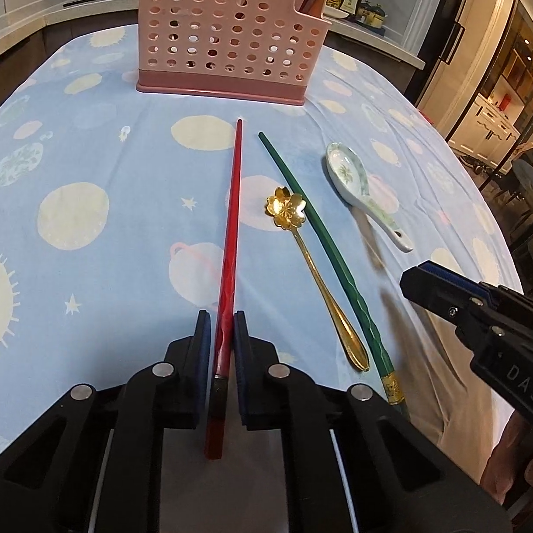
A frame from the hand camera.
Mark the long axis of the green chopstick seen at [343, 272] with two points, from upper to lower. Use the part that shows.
[259, 132] and [403, 421]

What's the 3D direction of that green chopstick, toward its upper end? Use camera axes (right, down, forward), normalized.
x=-0.37, y=-0.86, z=0.35

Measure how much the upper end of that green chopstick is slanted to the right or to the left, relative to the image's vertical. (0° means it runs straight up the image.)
left by 26 degrees

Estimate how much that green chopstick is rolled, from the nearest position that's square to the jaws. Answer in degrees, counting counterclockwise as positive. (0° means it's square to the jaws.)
24

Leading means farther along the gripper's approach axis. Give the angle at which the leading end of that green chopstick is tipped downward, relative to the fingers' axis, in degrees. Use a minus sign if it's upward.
-45

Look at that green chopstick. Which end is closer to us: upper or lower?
lower

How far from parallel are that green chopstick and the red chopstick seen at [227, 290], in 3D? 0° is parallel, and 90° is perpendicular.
22 degrees

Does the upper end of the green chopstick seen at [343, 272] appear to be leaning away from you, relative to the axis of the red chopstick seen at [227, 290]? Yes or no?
no

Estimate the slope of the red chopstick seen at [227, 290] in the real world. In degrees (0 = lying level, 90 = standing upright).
1 degree

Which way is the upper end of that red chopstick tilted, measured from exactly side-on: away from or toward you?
away

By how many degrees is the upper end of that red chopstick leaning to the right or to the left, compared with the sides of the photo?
right by 4 degrees

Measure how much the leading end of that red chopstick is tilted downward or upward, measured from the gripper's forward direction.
up by 42 degrees

